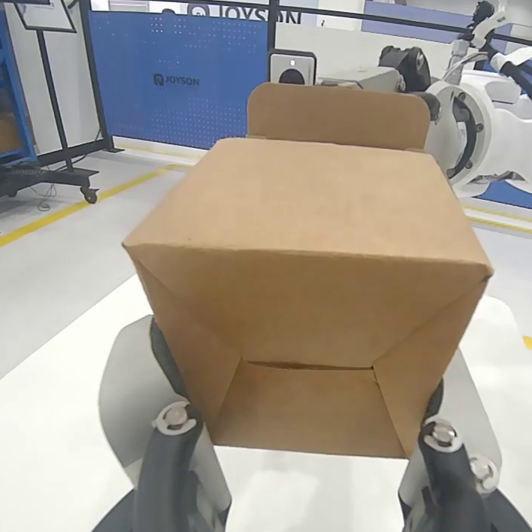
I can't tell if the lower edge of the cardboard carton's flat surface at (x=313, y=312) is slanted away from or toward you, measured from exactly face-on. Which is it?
away from me
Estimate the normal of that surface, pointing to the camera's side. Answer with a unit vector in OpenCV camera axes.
[-0.17, 0.50, -0.85]
